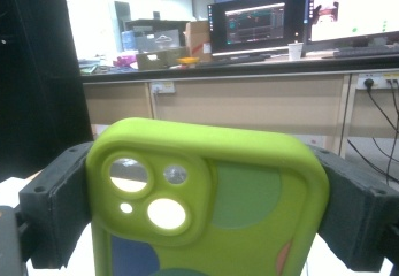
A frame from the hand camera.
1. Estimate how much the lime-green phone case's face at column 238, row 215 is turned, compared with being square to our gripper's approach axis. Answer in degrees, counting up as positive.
2
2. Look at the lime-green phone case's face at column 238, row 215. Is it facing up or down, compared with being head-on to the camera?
Down
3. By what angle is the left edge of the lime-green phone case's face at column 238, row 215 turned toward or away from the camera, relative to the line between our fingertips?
Away by 5 degrees
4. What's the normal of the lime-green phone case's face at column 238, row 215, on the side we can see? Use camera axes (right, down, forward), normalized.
(0.02, 0.28, -0.96)
